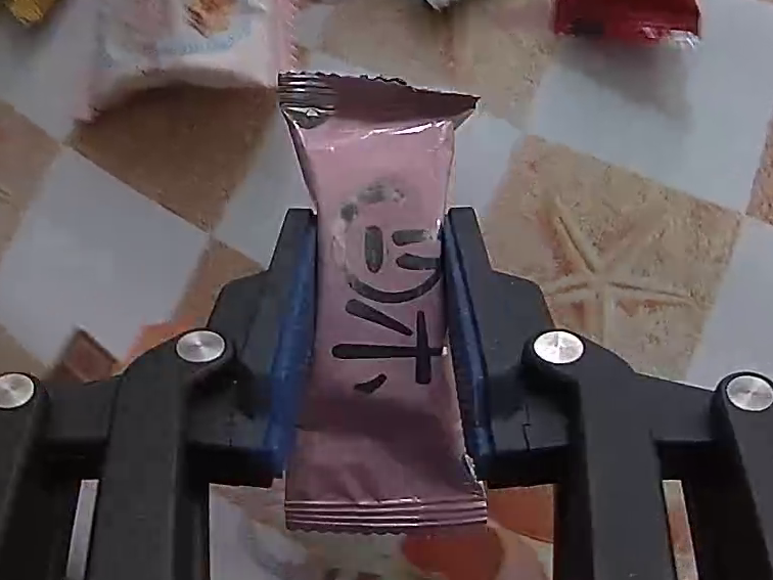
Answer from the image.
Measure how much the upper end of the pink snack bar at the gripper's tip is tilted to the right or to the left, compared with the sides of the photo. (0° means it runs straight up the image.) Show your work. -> Ends: upper (380, 72); lower (375, 533)
Result: 1° to the right
